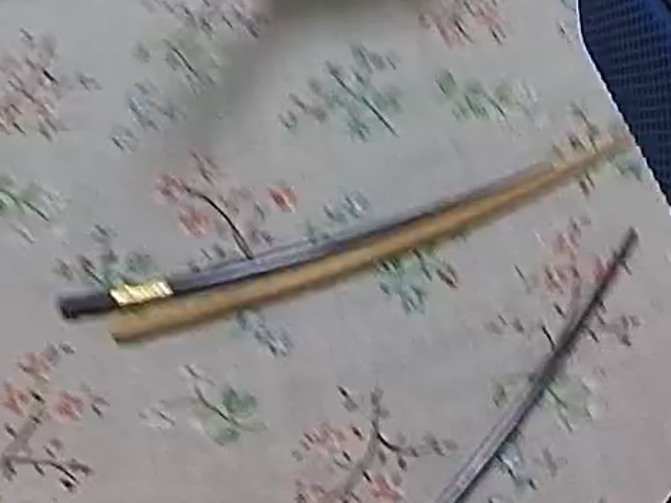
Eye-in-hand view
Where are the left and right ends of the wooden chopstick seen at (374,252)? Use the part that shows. (109,331) and (626,140)
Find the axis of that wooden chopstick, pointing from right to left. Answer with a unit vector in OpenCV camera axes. x=-0.93, y=0.33, z=-0.17
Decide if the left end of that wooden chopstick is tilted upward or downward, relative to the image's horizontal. Down.
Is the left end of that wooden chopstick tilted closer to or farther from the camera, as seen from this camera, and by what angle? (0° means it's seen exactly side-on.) Closer by 13°.
